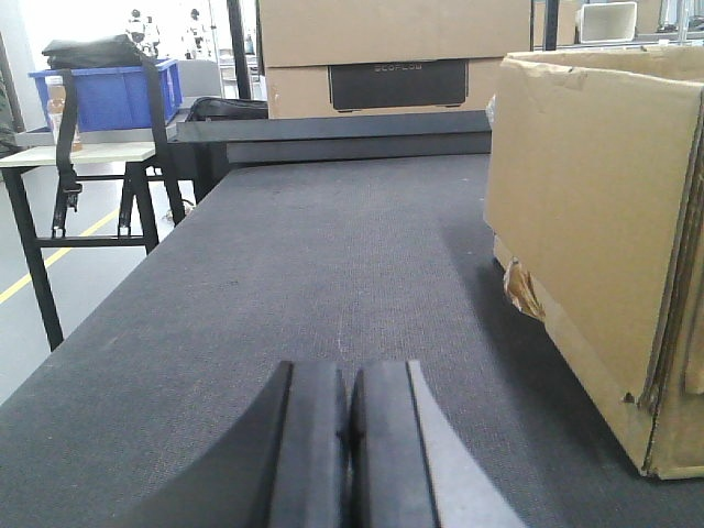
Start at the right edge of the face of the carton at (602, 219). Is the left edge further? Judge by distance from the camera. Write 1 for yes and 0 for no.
1

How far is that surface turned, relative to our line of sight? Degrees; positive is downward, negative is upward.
6

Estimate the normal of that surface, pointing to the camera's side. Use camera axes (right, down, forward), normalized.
(-1.00, 0.05, -0.01)

